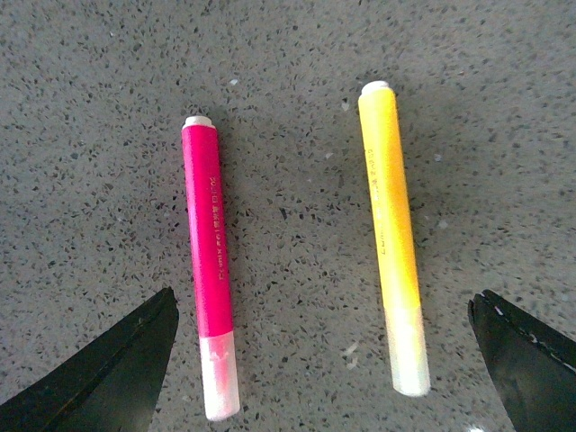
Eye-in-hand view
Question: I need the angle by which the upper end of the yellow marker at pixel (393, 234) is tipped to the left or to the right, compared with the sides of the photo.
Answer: left by 6 degrees

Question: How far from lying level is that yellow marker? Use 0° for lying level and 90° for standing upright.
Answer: 0 degrees

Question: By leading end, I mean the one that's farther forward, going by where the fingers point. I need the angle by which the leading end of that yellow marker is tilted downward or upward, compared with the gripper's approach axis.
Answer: up by 57 degrees

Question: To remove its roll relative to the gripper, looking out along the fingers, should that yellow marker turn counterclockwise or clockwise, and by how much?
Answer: turn it CW by 8 degrees

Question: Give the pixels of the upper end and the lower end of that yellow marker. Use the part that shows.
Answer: (376, 81) and (410, 395)

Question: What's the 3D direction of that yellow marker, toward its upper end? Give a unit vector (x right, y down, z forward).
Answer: [-0.10, -0.99, 0.06]

